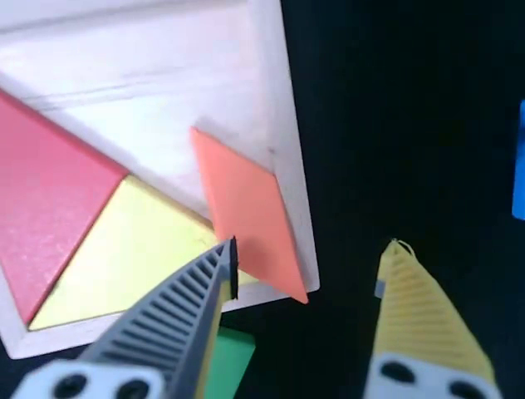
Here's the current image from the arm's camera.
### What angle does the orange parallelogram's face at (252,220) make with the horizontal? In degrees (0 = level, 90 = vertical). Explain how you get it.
Normal (right, down, forward): [0.06, 0.18, -0.98]
Up: [0.13, 0.25, -0.96]
Result: 6 degrees

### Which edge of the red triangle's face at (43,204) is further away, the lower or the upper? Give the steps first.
Normal (right, down, forward): [0.09, 0.23, -0.97]
Result: the lower edge

